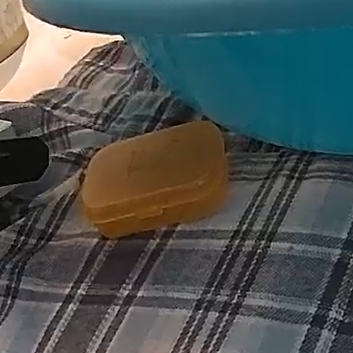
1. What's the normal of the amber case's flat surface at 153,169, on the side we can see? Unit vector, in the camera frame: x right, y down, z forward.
x=-0.35, y=-0.67, z=-0.66
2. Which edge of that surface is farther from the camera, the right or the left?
the left edge
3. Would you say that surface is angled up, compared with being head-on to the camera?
yep
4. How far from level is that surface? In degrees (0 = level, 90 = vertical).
4°
